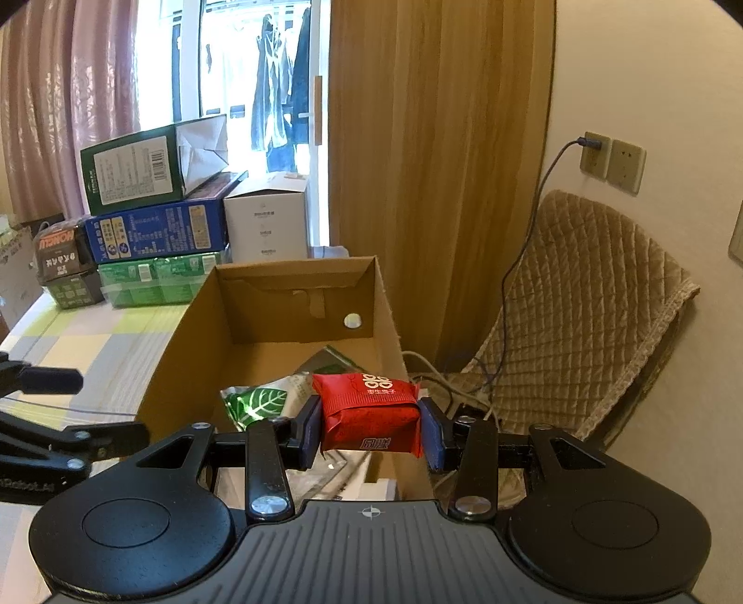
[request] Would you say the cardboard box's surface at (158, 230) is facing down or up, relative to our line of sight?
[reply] down
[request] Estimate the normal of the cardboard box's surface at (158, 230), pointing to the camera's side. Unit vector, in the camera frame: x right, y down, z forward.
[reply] [0.10, 0.54, -0.84]
